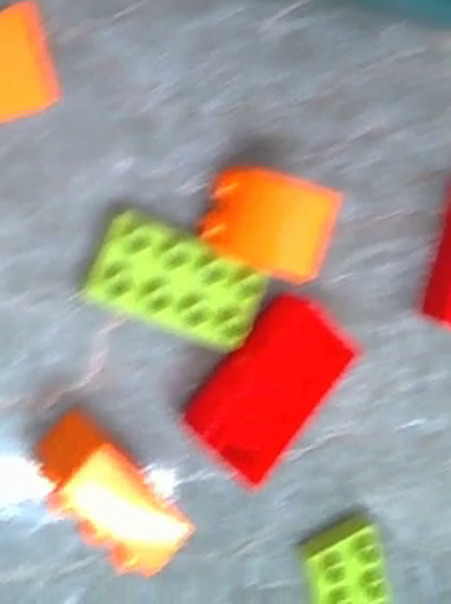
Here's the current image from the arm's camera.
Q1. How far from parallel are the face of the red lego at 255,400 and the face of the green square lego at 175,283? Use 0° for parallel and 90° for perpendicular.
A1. 1°

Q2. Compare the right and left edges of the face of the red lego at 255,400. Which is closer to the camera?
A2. Left

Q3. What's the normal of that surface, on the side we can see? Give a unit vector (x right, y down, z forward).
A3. x=0.46, y=0.23, z=-0.86

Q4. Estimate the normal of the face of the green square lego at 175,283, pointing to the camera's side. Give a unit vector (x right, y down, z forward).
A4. x=0.45, y=0.23, z=-0.86

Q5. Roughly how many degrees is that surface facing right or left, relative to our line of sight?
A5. 24° right

